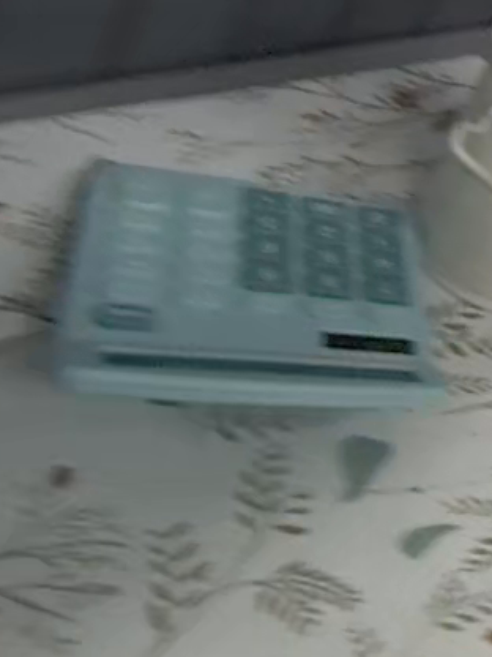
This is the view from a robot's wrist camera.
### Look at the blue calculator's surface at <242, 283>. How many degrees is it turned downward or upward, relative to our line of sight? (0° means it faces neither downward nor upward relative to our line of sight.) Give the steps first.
Normal (right, down, forward): (0.21, -0.75, -0.62)
Result: up by 52°

